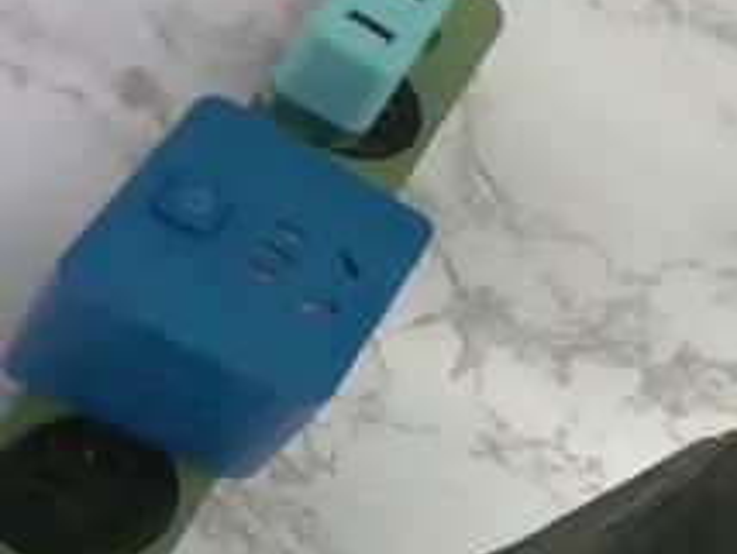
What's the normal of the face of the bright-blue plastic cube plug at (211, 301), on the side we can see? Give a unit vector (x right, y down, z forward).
[0.32, -0.39, -0.87]
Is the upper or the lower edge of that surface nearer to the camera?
Lower.
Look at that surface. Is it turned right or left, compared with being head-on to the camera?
Right.
